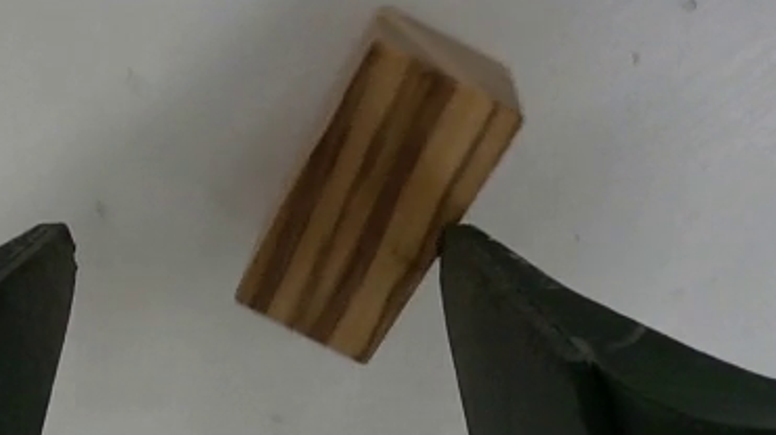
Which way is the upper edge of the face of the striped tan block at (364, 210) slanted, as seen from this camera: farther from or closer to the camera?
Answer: closer to the camera
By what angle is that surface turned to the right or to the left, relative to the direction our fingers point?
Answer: 12° to the left
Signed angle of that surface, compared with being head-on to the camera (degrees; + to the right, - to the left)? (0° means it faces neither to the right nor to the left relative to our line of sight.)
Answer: -6
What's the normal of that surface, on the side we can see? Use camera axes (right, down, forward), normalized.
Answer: (-0.07, 0.44, -0.90)
